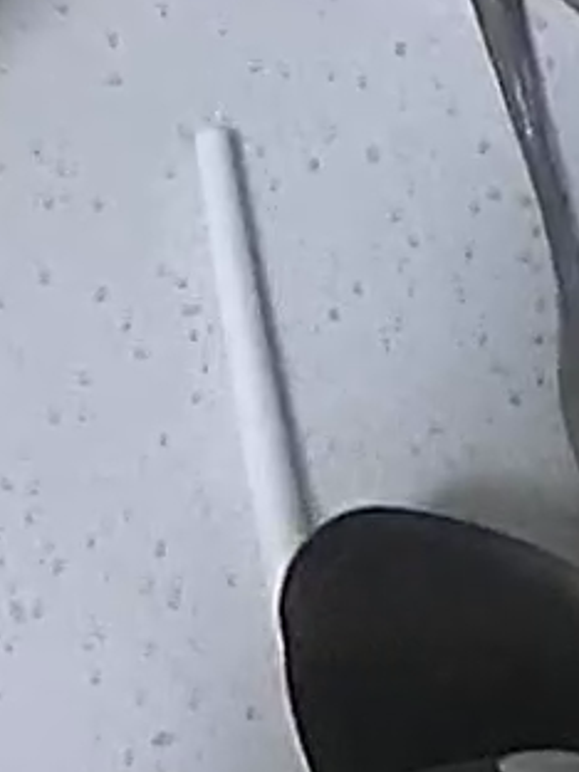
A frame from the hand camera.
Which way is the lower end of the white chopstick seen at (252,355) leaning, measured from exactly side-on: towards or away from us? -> towards us
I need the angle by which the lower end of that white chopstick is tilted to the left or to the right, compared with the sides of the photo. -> to the right by 10°
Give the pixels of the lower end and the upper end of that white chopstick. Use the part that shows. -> (296,586) and (214,123)
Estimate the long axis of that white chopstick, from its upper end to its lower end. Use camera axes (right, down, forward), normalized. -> [0.17, 0.88, -0.44]
